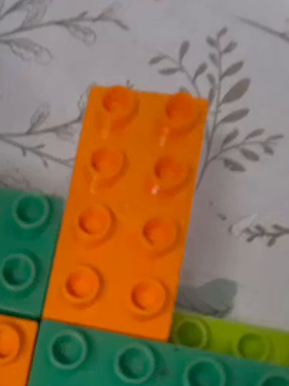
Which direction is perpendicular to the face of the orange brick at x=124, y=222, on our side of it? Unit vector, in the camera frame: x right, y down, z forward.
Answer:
x=0.26, y=-0.45, z=-0.86
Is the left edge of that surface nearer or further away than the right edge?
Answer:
nearer
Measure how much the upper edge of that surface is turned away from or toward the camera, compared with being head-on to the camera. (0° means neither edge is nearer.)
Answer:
25° away
